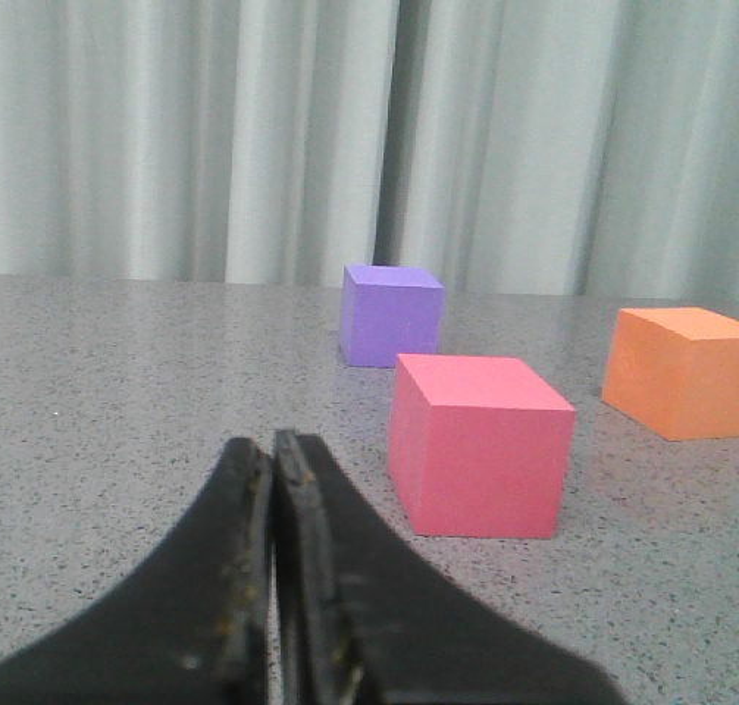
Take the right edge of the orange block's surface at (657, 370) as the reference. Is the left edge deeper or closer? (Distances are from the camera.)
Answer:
Deeper
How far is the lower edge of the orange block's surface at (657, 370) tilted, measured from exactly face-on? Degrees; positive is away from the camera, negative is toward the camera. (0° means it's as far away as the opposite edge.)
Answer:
5
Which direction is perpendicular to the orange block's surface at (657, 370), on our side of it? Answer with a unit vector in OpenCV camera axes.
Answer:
(-0.92, 0.04, -0.38)
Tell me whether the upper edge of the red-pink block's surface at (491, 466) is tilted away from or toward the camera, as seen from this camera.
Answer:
Toward the camera
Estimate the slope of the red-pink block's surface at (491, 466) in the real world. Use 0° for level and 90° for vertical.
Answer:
90 degrees
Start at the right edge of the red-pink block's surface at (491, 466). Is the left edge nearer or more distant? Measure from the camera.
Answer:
Nearer
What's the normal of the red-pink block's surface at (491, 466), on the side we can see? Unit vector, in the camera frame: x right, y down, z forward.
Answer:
(0.14, 0.34, -0.93)
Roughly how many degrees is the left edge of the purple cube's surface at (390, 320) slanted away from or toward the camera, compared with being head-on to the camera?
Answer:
12 degrees toward the camera
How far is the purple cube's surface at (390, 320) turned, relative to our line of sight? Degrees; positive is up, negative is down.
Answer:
-19
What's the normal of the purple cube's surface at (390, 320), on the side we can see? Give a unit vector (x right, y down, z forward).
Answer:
(0.17, 0.35, -0.92)
